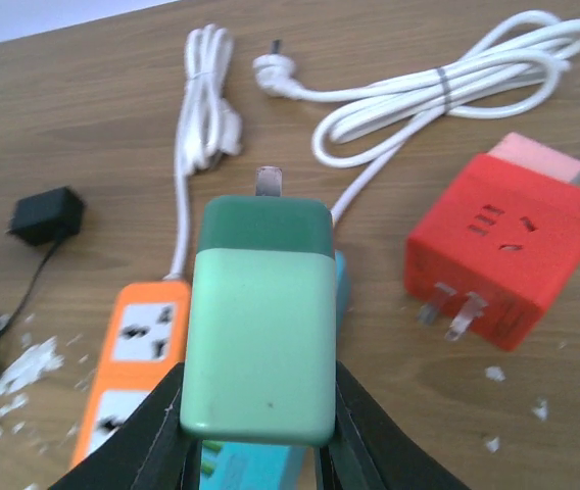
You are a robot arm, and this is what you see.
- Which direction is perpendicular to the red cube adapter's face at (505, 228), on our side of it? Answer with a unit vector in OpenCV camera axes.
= x=-0.20, y=-0.51, z=-0.84
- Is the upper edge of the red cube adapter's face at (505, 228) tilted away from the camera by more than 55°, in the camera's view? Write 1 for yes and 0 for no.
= 0
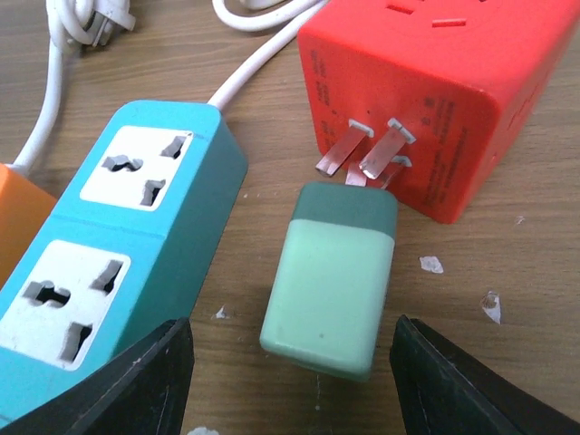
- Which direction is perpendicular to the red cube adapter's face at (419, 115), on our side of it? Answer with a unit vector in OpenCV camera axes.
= x=-0.64, y=0.71, z=-0.28
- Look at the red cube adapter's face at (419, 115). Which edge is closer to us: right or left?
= The right edge
